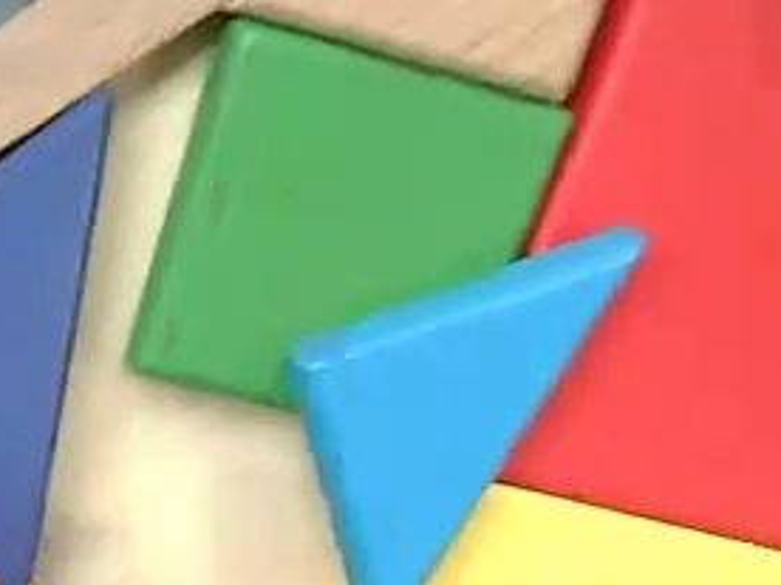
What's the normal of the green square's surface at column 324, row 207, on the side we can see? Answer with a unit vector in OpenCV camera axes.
x=0.29, y=0.16, z=-0.94
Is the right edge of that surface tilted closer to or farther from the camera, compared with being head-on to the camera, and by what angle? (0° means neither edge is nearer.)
14° farther.
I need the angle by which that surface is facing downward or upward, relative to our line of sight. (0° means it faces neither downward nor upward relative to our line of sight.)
6° down.
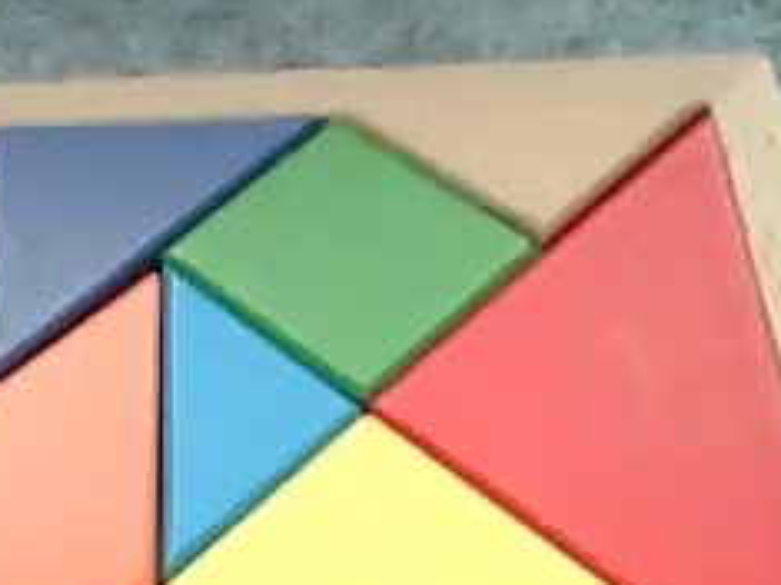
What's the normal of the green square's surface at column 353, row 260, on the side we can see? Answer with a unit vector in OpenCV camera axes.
x=0.10, y=-0.65, z=-0.75
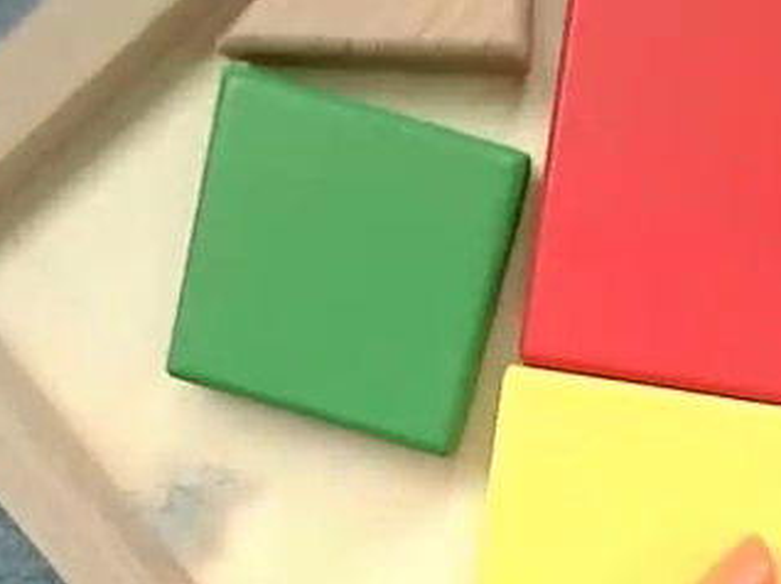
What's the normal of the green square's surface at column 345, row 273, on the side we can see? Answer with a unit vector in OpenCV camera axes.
x=-0.20, y=-0.03, z=-0.98
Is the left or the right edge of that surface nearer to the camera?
Right.
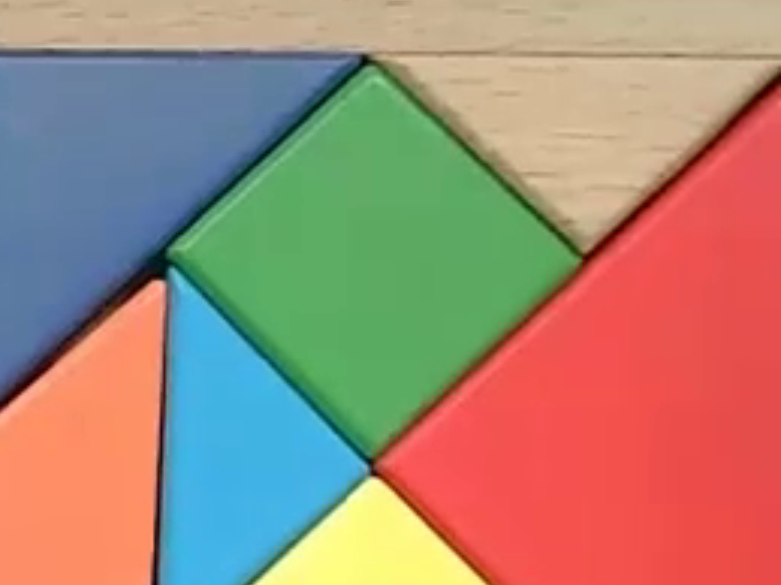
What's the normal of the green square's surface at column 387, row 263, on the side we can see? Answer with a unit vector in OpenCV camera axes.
x=0.27, y=-0.23, z=-0.94
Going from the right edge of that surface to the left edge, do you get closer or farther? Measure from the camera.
Closer.
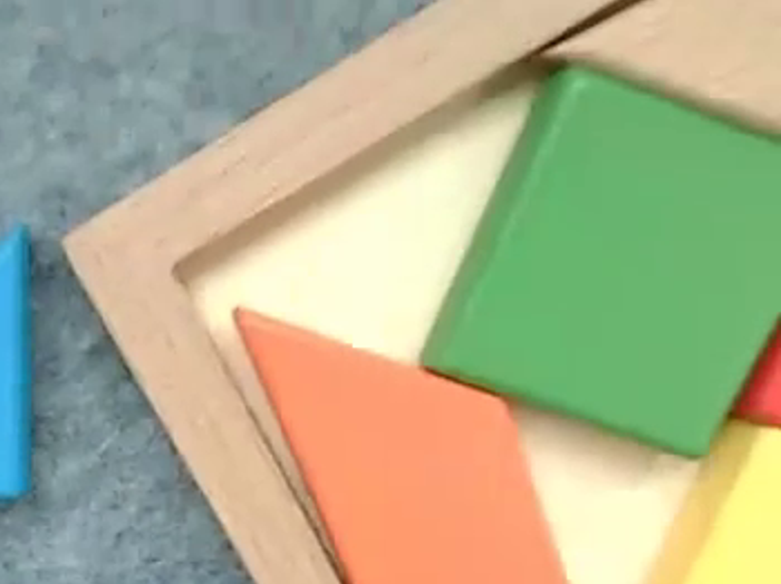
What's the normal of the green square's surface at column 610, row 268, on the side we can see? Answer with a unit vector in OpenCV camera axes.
x=0.22, y=0.11, z=-0.97
